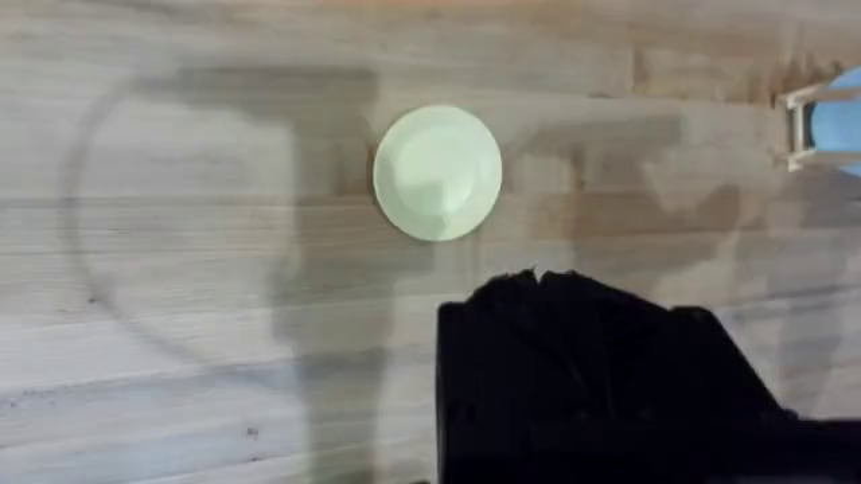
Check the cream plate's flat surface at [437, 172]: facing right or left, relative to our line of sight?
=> right
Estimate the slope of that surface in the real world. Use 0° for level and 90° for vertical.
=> 1 degree
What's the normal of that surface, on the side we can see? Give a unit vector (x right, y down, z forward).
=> [0.31, 0.17, -0.94]
